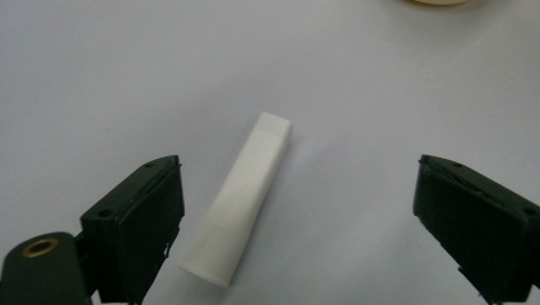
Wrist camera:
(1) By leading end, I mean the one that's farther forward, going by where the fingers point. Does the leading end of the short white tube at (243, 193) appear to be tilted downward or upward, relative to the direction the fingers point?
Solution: upward
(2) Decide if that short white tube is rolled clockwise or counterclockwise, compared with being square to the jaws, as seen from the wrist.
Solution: clockwise
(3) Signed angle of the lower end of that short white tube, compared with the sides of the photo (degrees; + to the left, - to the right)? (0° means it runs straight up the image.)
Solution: 25
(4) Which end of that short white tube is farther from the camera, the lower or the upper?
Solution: the upper end
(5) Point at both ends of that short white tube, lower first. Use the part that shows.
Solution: (203, 280) and (279, 115)
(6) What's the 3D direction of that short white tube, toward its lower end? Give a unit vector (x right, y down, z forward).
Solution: [-0.36, 0.82, -0.44]
